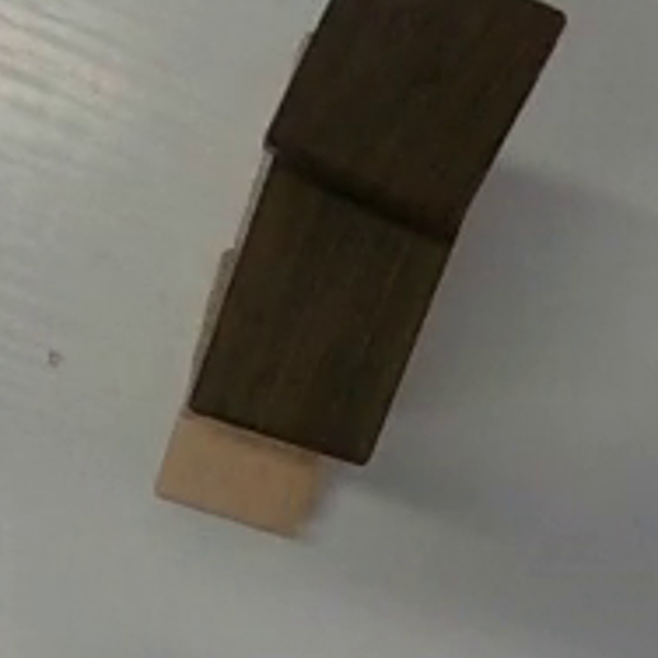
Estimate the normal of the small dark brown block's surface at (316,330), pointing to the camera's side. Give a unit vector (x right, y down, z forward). (0.11, 0.10, -0.99)
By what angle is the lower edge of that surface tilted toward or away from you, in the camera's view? 6 deg away.
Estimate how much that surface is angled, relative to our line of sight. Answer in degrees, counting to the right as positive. 6
